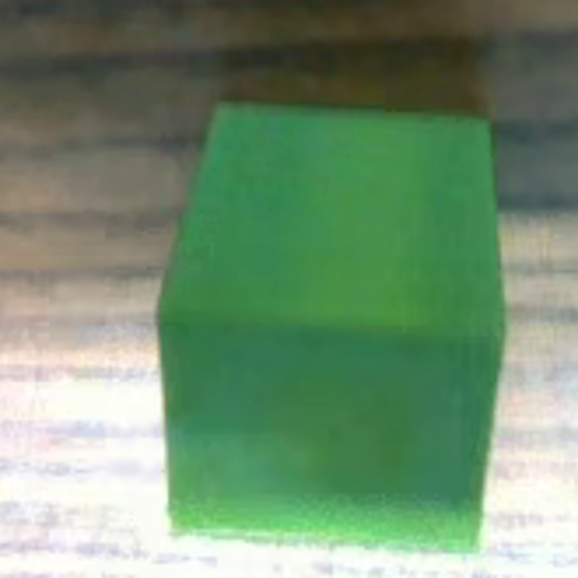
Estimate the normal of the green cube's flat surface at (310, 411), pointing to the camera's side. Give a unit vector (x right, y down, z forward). x=-0.12, y=0.60, z=-0.79
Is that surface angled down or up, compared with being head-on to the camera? down
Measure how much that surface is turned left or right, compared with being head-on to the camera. left by 8°
